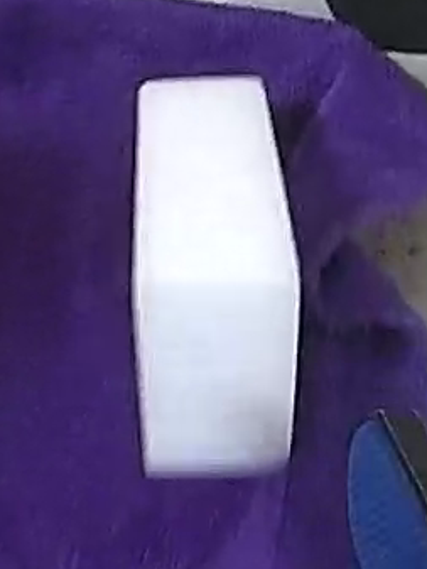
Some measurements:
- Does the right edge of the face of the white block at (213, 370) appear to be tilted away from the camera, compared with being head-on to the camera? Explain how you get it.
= Normal (right, down, forward): x=-0.22, y=0.54, z=-0.81
Result: no
